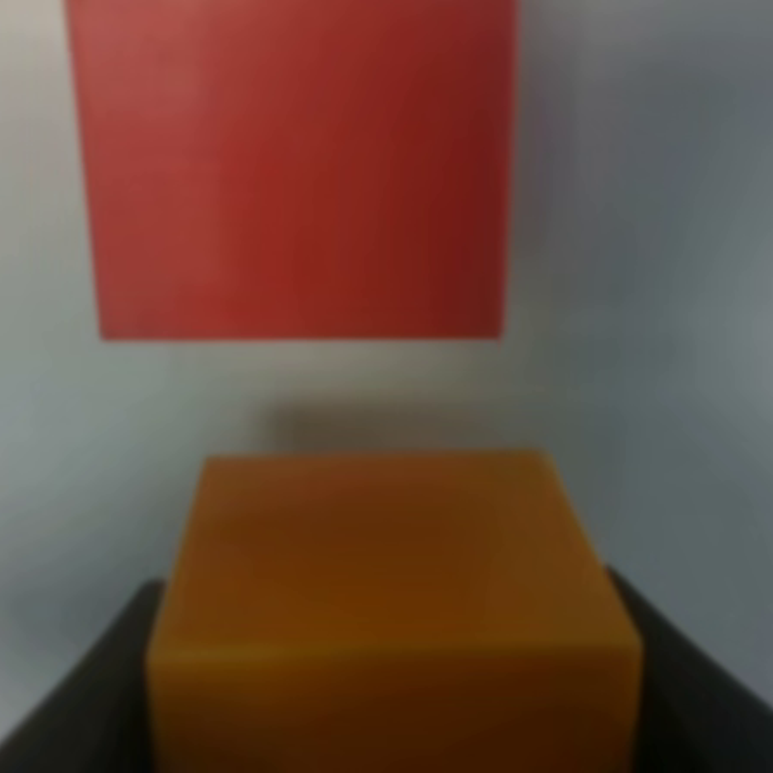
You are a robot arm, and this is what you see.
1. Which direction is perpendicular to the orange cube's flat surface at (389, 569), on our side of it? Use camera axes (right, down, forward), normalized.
(0.03, -0.90, -0.43)
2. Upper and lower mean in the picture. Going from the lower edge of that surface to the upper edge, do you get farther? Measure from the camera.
yes
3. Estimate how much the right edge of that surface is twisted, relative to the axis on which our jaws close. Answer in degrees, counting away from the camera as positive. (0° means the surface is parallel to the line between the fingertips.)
1
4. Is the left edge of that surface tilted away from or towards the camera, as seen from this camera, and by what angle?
towards by 3 deg
